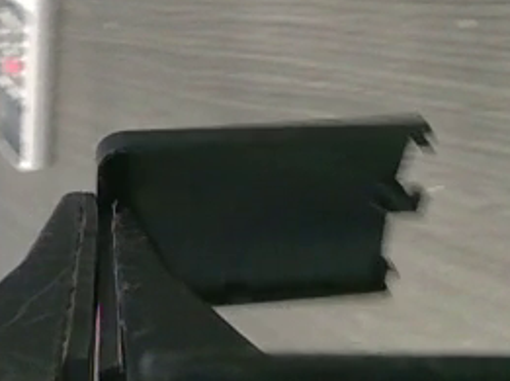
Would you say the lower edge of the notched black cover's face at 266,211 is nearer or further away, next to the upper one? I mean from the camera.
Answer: Further away
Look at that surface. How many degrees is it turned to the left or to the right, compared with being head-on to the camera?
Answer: 13° right
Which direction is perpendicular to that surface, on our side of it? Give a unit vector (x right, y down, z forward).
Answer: (0.18, 0.50, -0.85)
